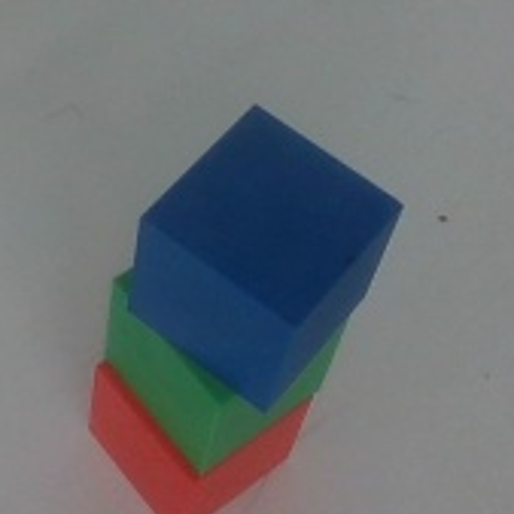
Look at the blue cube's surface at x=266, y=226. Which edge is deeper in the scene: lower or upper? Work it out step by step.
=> Normal (right, down, forward): x=0.11, y=-0.52, z=-0.85
Result: Upper.
